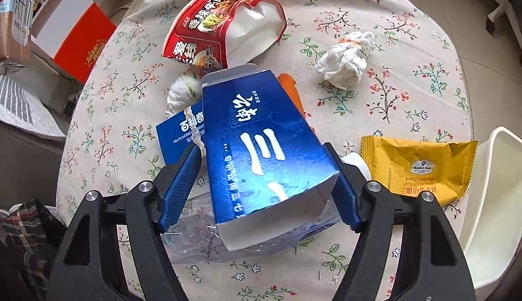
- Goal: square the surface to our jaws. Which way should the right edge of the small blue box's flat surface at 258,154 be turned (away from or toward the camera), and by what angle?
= Turn it 5° away from the camera.
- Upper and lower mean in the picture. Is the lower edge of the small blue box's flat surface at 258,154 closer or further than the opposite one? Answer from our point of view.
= Closer.
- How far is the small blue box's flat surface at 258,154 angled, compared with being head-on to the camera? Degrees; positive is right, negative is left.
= -7
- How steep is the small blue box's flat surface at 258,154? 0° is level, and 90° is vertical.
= 27°.
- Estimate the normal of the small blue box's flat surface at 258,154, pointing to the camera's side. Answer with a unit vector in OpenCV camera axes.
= x=-0.09, y=-0.59, z=-0.80
